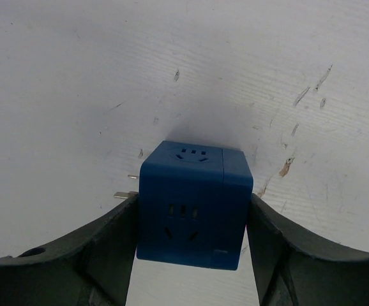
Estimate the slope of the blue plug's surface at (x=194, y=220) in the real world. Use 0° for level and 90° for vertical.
5°
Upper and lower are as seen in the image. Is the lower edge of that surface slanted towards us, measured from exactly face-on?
no
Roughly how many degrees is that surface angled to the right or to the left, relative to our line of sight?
3° left
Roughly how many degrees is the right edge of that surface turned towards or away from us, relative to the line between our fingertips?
1° towards
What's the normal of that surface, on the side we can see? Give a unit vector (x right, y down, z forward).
x=-0.09, y=0.21, z=-0.97
